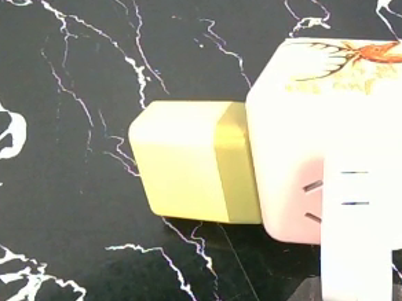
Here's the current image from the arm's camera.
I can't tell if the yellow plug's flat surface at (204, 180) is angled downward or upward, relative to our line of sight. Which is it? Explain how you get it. Normal (right, down, forward): x=-0.31, y=0.44, z=-0.84
Result: downward
